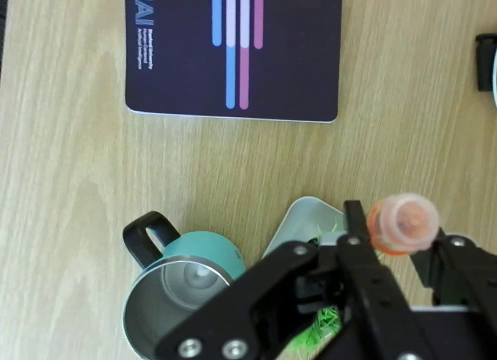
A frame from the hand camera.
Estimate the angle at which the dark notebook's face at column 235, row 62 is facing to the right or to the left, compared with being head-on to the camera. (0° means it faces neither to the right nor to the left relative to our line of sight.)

to the left by 1°

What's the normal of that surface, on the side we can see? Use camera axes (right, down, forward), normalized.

[0.00, 0.10, -1.00]

